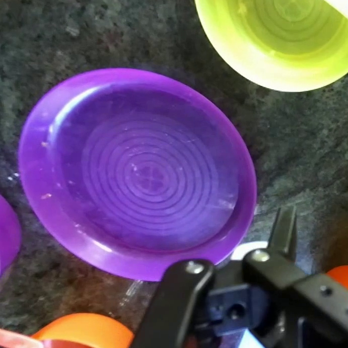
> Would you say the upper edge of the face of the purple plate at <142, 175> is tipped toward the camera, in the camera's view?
yes
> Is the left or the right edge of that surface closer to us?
the right edge
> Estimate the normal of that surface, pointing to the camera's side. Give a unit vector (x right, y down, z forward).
[-0.31, 0.36, -0.88]
